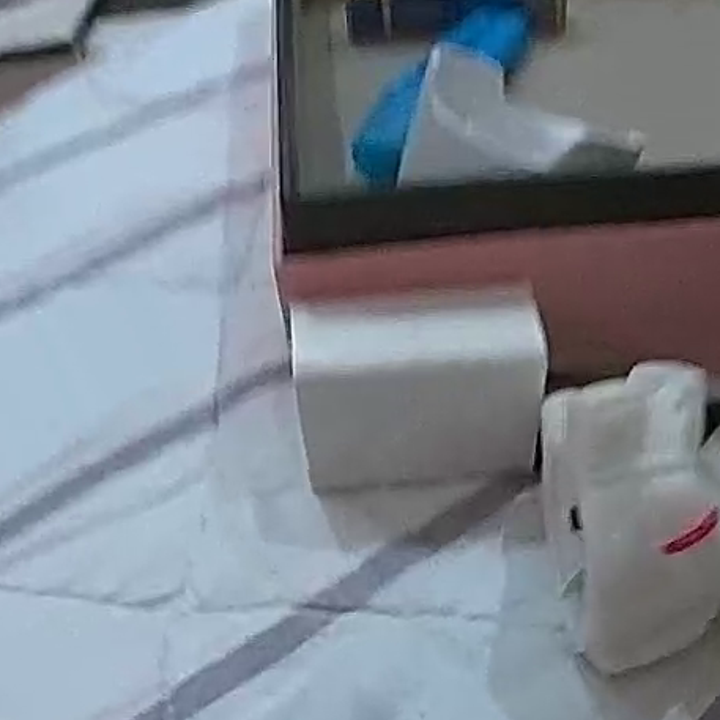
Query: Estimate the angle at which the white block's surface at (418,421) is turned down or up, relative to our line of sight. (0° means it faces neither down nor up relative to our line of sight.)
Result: 44° down.
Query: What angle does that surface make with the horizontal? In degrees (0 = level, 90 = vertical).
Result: 85°.
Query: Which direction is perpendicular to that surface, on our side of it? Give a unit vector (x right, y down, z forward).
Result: x=0.07, y=0.64, z=-0.76
